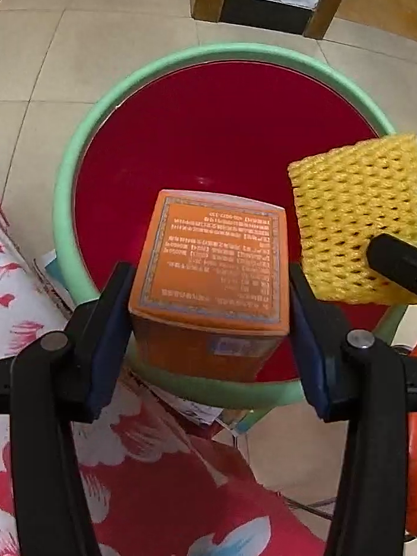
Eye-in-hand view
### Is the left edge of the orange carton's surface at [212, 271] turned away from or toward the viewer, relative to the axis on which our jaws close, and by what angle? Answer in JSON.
{"direction": "toward", "degrees": 8}

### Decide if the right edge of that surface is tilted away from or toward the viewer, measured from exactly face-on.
Away

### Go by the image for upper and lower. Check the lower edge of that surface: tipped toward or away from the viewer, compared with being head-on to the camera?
Toward

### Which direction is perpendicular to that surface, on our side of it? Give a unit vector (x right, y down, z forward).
[0.13, -0.39, -0.91]

